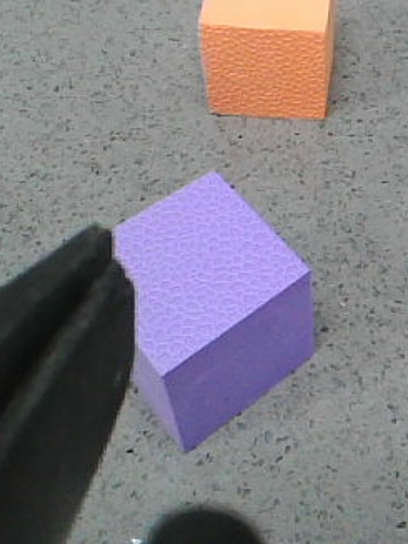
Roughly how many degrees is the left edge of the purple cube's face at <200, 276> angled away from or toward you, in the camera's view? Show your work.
Normal (right, down, forward): x=-0.11, y=-0.55, z=-0.83
Result: away by 8°
